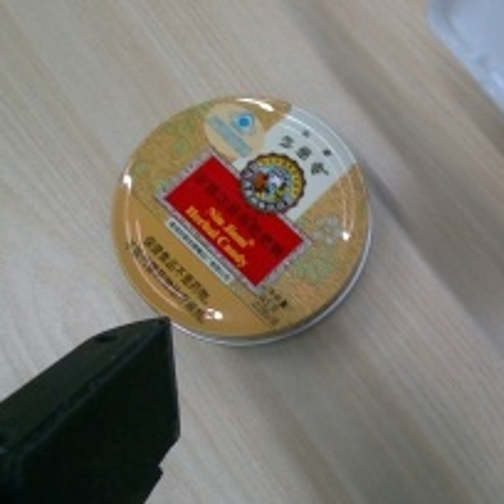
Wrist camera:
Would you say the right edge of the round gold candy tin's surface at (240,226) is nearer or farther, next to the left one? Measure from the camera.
nearer

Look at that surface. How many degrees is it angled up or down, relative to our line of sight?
20 deg up

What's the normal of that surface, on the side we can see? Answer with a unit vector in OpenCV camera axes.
x=-0.17, y=-0.29, z=-0.94

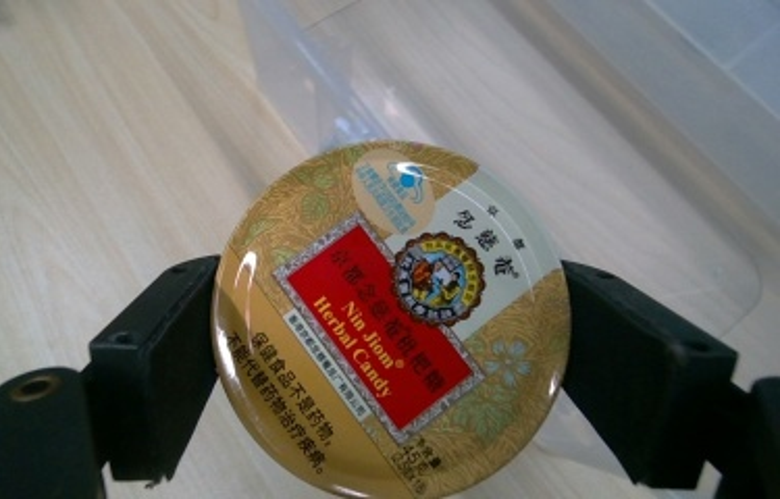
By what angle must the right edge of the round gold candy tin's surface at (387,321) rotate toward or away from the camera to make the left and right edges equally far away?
turn it 6 deg toward the camera

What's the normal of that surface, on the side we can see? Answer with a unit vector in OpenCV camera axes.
x=0.10, y=-0.12, z=-0.99

